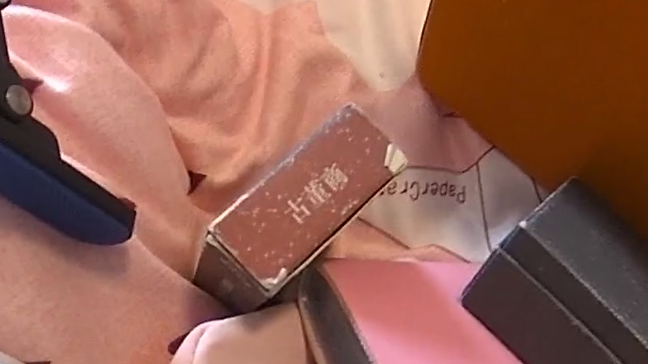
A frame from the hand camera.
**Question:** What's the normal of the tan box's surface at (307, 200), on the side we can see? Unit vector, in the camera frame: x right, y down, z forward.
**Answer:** x=0.22, y=-0.34, z=-0.91

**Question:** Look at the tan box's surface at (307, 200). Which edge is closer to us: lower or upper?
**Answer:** Lower.

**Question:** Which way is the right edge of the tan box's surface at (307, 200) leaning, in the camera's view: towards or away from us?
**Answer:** Away.

